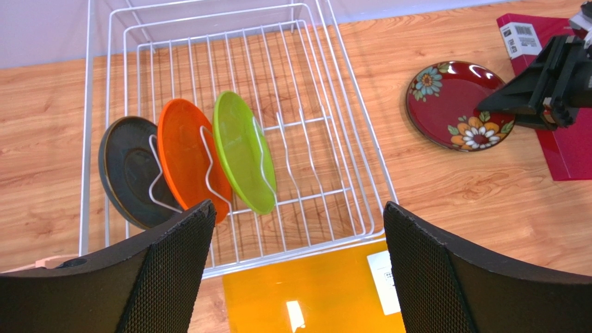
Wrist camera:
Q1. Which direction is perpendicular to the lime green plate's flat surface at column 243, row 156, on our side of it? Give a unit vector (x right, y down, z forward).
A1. (0.92, -0.30, -0.25)

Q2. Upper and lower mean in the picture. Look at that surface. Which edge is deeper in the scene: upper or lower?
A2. upper

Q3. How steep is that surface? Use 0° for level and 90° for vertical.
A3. 69°

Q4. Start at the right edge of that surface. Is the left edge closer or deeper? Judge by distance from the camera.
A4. closer

